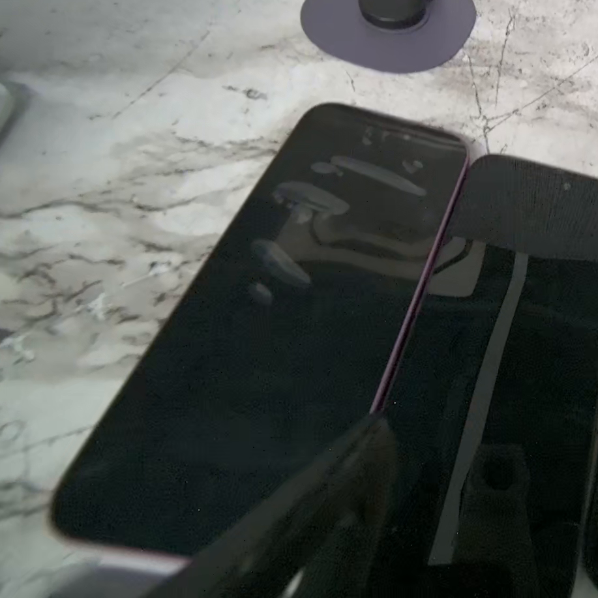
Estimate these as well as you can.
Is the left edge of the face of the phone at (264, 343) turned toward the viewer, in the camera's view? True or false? False.
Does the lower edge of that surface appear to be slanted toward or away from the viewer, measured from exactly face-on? Toward.
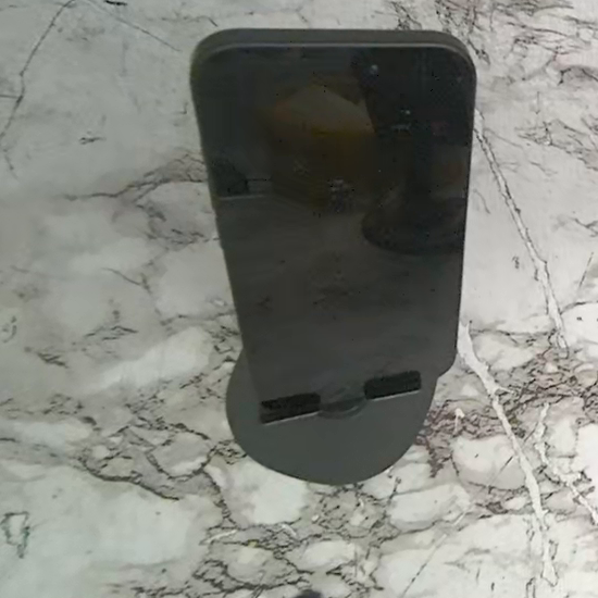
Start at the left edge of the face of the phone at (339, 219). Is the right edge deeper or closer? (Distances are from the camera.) Deeper.
